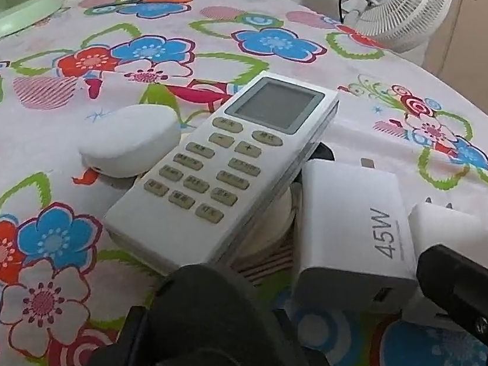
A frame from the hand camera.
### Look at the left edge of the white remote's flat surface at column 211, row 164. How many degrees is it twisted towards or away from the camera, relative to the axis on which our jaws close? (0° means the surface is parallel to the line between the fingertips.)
6° away

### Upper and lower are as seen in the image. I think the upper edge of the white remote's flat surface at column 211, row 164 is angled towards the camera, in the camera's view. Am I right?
nope

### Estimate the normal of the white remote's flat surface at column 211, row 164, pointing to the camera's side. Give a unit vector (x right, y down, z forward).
x=-0.01, y=-0.69, z=-0.72

